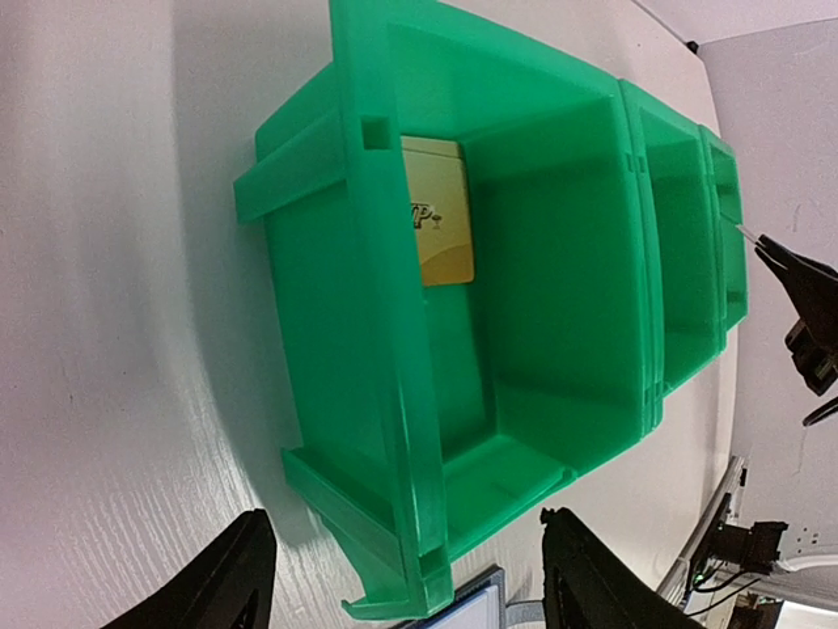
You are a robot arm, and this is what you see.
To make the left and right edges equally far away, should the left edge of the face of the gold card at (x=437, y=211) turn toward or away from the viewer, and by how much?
turn it 41° away from the viewer
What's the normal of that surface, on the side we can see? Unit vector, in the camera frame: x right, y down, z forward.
(0.62, 0.07, -0.78)
